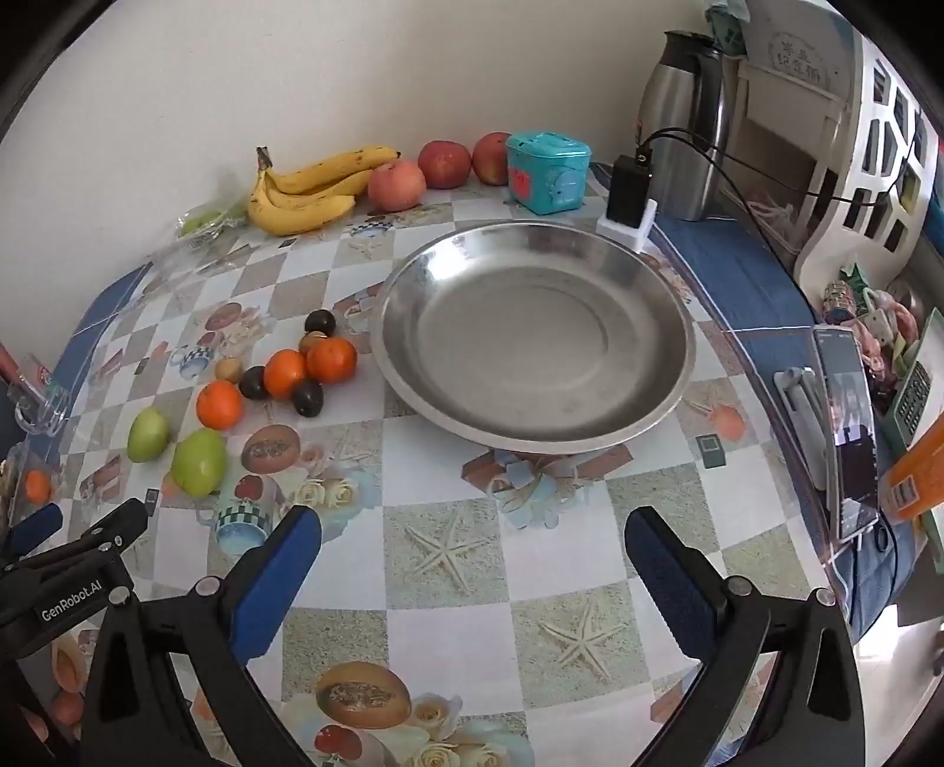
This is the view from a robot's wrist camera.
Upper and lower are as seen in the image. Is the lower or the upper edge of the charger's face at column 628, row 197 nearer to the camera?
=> The upper edge.
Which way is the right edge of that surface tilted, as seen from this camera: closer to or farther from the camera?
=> Closer to the camera.
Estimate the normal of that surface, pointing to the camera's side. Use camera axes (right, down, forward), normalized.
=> [-0.51, 0.73, -0.46]
